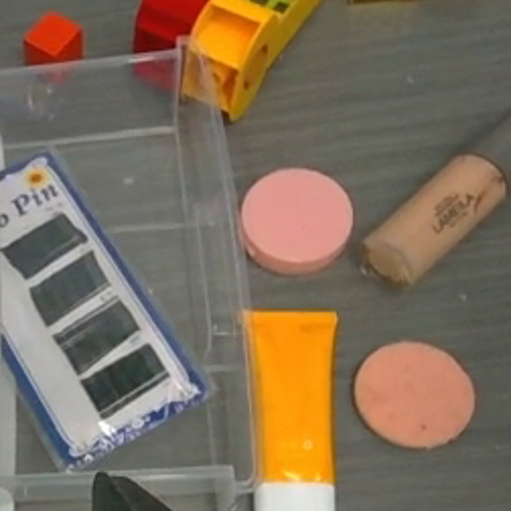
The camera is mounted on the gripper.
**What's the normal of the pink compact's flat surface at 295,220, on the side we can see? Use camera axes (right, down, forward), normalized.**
(0.12, -0.46, -0.88)

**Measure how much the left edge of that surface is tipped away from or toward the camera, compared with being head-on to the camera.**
Toward the camera by 10°

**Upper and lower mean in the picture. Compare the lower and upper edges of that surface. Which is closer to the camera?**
The lower edge

